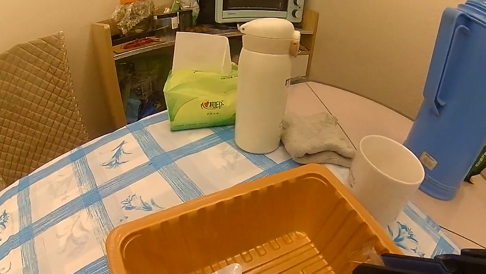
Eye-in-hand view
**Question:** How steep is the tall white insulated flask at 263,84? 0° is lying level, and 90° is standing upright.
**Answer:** 89°

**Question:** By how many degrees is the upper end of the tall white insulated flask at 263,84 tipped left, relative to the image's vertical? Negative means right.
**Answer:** -6

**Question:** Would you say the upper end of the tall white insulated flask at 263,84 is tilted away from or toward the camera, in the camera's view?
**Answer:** toward the camera

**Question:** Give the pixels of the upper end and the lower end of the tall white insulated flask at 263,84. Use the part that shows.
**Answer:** 271,15 and 256,154

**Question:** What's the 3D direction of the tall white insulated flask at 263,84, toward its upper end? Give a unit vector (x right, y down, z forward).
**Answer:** x=0.05, y=-0.85, z=-0.53

